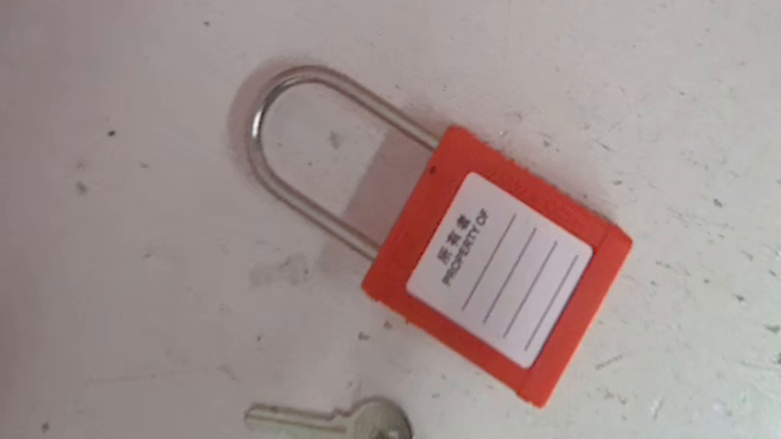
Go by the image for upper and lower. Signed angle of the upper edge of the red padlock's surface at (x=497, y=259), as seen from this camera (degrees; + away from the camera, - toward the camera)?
-8

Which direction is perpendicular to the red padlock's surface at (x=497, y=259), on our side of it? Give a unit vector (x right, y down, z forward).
(-0.17, 0.09, -0.98)

